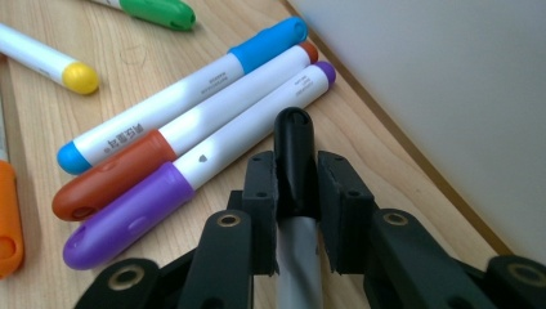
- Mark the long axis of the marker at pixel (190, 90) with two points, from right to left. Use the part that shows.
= (305, 24) and (61, 166)
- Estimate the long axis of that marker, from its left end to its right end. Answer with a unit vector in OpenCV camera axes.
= x=0.77, y=-0.56, z=0.29
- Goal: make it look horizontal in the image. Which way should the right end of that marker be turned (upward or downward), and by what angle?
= turn it 30 degrees down
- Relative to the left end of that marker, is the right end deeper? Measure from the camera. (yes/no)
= yes
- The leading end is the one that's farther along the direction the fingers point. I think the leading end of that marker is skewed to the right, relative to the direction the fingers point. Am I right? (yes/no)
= yes
